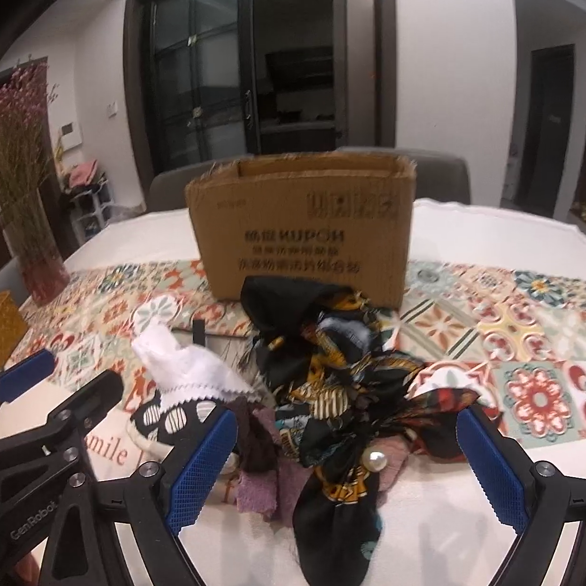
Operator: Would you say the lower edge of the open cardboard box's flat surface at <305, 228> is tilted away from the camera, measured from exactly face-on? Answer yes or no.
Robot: yes
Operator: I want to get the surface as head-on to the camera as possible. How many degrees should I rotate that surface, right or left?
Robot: turn it 14 degrees right
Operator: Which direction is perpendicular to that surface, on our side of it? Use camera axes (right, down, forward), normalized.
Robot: [-0.25, 0.59, -0.77]
